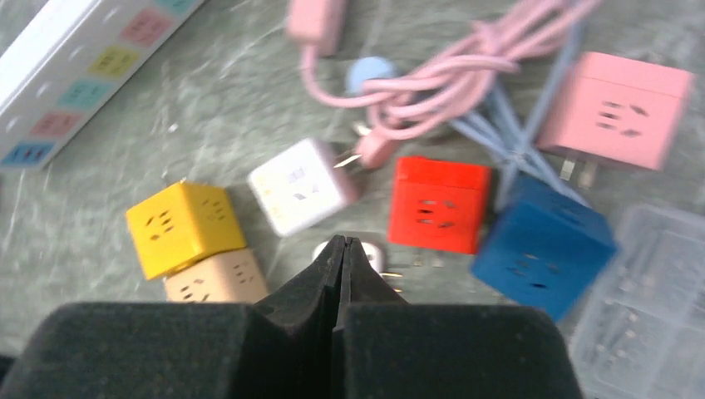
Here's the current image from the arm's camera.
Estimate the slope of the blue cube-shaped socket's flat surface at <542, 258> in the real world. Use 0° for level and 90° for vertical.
16 deg.
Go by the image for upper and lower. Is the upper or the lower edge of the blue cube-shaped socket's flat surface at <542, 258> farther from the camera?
Lower.
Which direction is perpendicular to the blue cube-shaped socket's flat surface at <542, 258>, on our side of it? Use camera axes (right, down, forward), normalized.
(-0.38, 0.28, -0.88)
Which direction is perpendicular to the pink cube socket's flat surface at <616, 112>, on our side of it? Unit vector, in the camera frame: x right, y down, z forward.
(-0.21, 0.08, -0.98)
